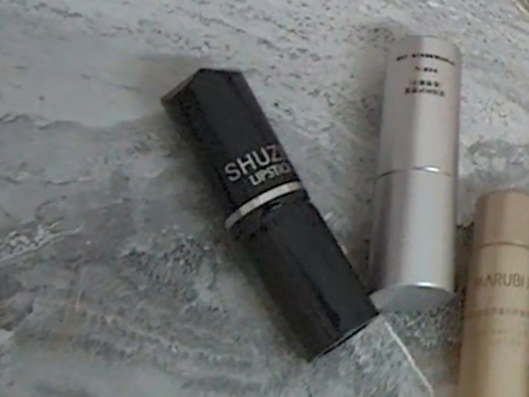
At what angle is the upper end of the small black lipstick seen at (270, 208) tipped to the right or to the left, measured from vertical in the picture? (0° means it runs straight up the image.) left by 30 degrees
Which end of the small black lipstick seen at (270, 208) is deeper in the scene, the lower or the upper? upper
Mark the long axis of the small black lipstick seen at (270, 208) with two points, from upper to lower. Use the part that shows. (192, 72) and (345, 340)
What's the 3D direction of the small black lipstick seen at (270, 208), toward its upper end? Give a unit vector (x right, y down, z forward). x=-0.48, y=-0.85, z=0.20
